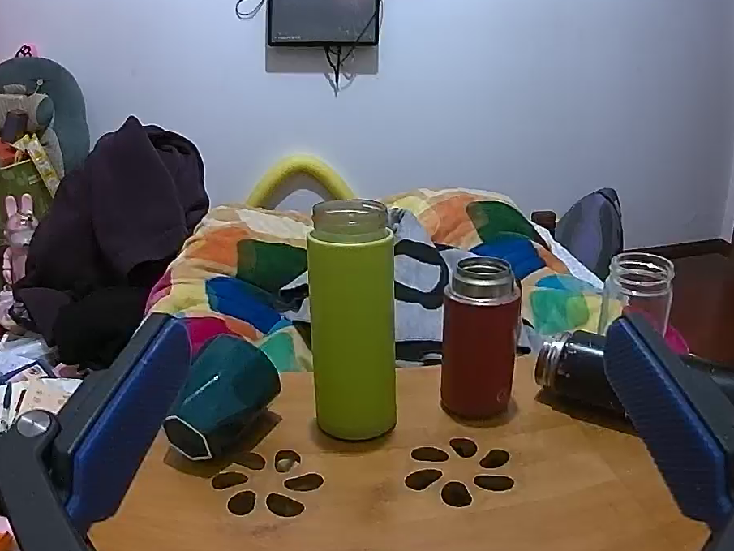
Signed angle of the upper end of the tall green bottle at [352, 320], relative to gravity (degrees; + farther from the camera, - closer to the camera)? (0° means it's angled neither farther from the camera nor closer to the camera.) 2
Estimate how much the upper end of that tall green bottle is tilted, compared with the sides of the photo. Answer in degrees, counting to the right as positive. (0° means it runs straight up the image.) -1
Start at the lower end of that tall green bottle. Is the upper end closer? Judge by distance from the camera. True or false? true
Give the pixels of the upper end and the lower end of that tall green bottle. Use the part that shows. [351, 200] and [356, 440]
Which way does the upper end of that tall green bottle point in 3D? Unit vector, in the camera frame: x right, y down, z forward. x=0.00, y=-0.94, z=-0.33
